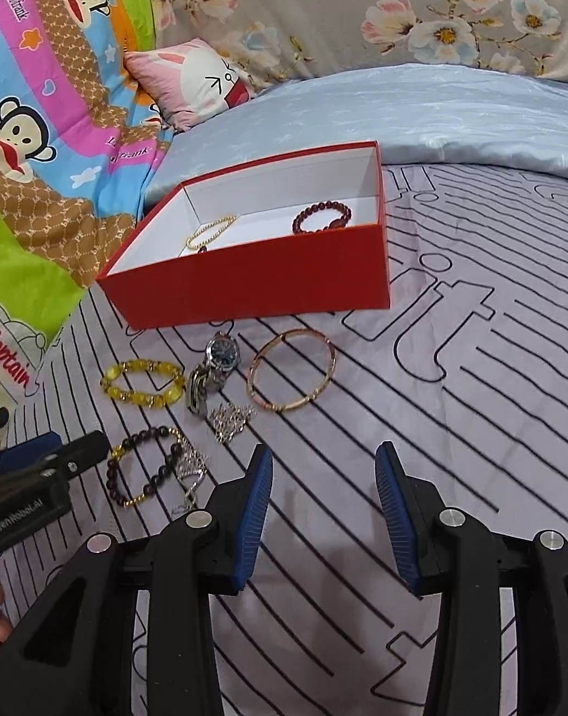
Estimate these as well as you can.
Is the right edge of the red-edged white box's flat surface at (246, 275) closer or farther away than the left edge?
closer
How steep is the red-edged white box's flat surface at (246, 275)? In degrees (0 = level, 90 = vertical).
89°
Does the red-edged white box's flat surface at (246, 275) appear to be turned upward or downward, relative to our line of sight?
down
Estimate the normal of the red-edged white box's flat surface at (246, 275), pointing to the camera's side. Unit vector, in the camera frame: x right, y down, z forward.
(-0.16, 0.81, -0.56)
